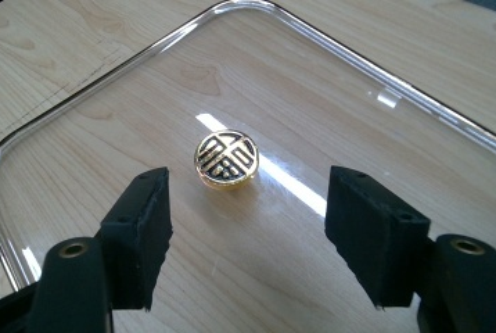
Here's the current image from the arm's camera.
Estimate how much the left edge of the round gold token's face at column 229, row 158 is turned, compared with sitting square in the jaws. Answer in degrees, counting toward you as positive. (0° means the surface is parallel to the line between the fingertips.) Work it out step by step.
Normal (right, down, forward): (-0.02, -0.39, -0.92)
Line between the fingertips: (1.00, 0.01, 0.09)
Result: -6
